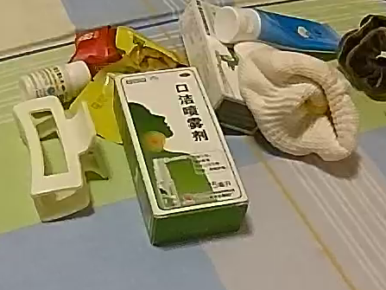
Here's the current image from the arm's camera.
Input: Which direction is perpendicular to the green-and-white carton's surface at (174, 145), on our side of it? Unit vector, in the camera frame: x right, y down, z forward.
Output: x=0.11, y=-0.64, z=-0.76
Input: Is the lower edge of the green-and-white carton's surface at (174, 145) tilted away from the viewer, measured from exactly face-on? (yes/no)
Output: No.
